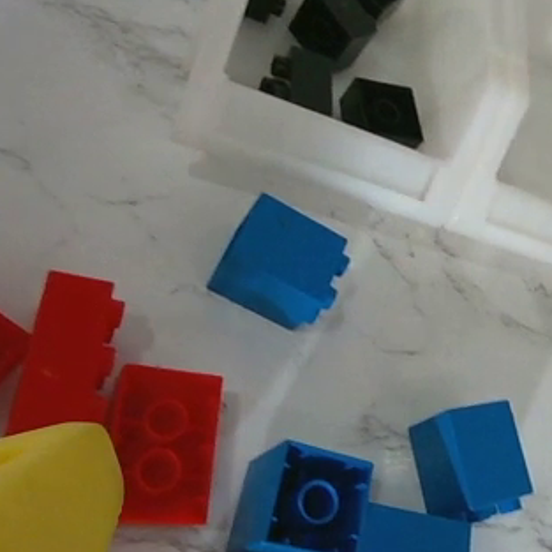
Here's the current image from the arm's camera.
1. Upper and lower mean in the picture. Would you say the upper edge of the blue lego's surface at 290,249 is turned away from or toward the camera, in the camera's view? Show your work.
Normal (right, down, forward): (0.32, -0.37, -0.87)
Result: Away
